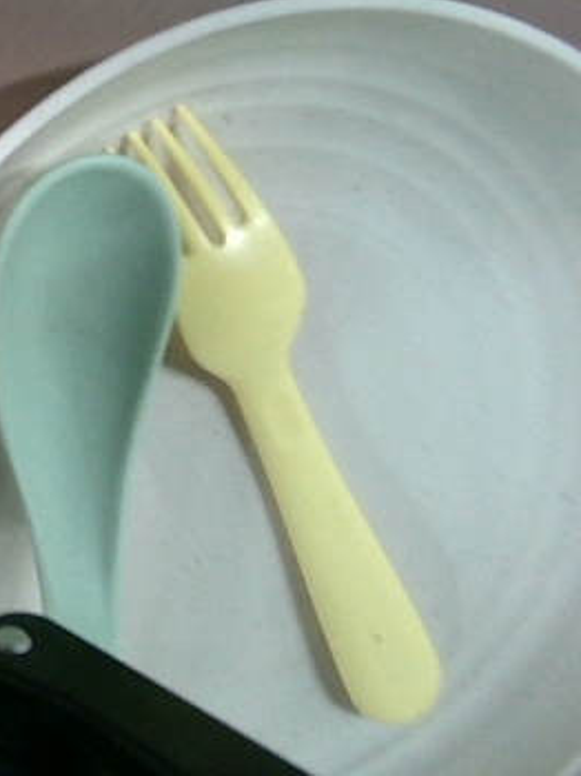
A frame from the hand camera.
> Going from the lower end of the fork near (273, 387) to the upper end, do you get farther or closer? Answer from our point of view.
Closer
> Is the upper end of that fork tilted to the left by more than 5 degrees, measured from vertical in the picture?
Yes
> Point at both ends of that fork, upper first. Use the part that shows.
(172, 108) and (393, 722)
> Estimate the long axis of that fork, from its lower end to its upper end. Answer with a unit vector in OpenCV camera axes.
x=-0.24, y=-0.82, z=-0.52
